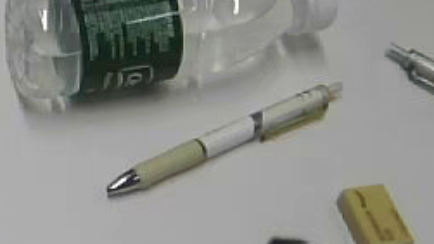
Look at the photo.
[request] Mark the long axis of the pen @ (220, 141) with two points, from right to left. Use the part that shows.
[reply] (343, 90) and (105, 189)
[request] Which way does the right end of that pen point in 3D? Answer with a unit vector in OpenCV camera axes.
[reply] x=0.78, y=-0.33, z=0.53
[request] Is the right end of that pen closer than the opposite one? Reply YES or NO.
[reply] NO
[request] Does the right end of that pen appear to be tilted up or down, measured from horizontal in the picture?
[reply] up
